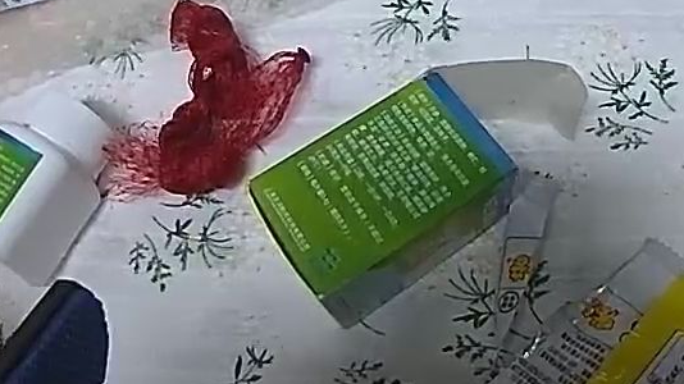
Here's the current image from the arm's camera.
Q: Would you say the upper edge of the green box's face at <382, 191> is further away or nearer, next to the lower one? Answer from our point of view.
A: Further away.
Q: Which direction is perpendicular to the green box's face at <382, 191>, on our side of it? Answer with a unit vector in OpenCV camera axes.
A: x=-0.17, y=-0.39, z=-0.90
